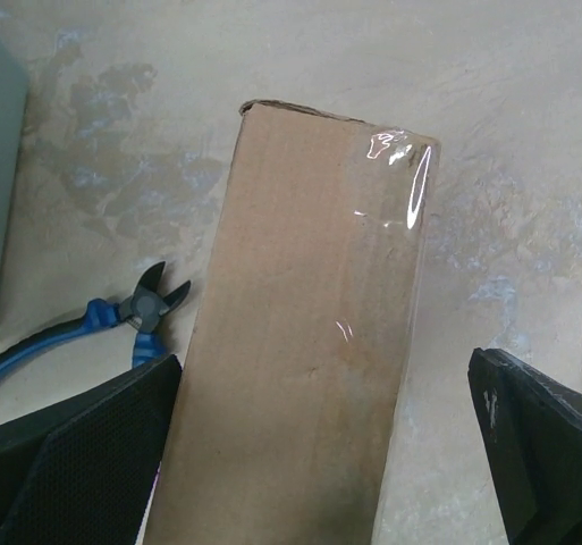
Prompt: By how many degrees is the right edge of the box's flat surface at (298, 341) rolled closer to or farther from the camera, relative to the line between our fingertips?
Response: 4 degrees farther from the camera

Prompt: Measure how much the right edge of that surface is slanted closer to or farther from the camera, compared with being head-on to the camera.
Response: 2 degrees closer to the camera

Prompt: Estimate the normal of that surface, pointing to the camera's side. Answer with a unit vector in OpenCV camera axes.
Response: x=-0.05, y=-0.14, z=-0.99

